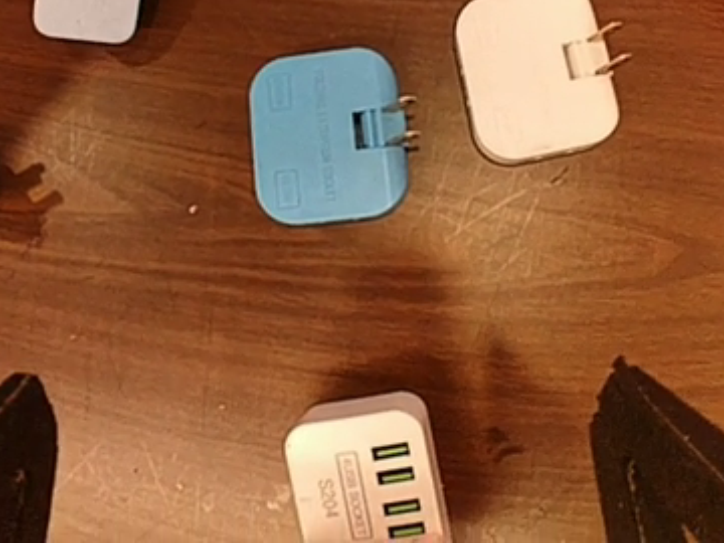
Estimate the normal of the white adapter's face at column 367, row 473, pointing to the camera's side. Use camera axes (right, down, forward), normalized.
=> (-0.10, 0.03, -0.99)
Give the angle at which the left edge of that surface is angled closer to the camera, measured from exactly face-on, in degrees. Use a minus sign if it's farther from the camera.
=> -6
